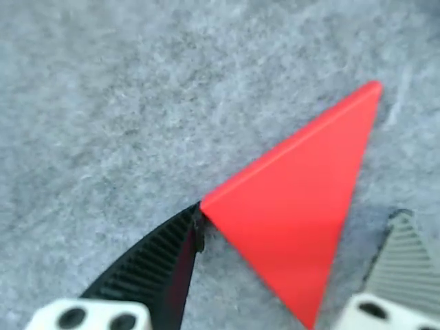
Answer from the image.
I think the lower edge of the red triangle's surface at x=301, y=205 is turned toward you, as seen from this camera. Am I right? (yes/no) no
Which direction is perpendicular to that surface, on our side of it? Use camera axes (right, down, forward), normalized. (-0.08, 0.36, -0.93)
